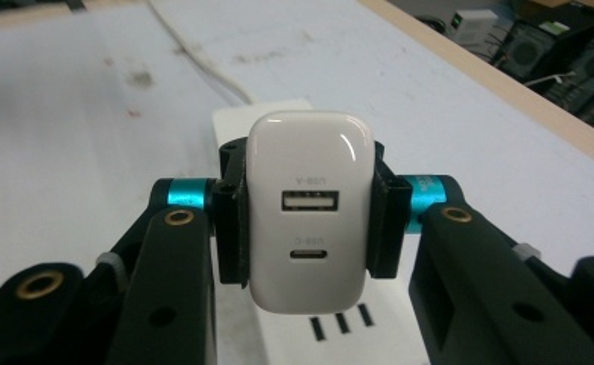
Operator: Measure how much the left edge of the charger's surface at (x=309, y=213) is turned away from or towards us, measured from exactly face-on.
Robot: 7° towards
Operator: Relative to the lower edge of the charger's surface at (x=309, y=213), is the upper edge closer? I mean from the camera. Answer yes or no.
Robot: yes
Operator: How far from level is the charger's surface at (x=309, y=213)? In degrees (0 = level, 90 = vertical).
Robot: 49°
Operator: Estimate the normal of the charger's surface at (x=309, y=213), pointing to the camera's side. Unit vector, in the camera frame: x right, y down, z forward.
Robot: x=0.08, y=0.19, z=-0.98
